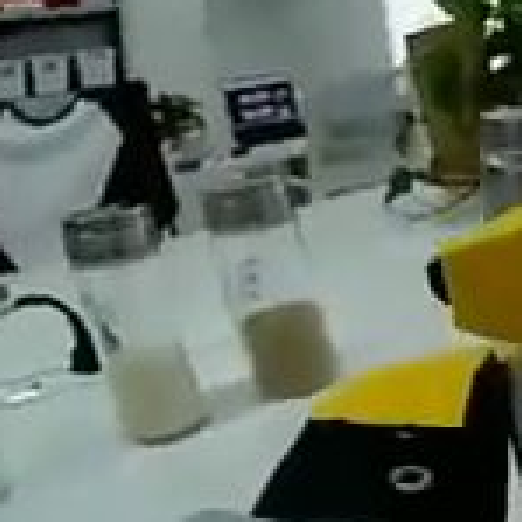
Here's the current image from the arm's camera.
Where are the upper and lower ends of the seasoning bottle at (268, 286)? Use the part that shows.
(241, 174) and (303, 396)

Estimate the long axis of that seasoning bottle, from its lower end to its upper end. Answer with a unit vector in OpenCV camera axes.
[-0.23, -0.95, -0.19]

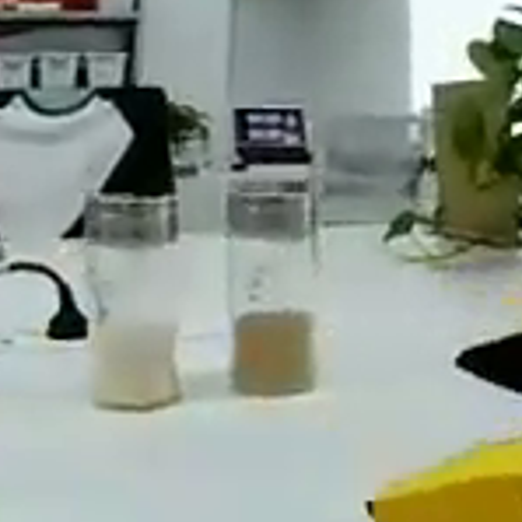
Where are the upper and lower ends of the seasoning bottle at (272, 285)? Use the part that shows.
(272, 176) and (272, 394)

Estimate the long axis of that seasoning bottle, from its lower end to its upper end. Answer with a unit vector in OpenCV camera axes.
[0.00, -0.98, -0.17]

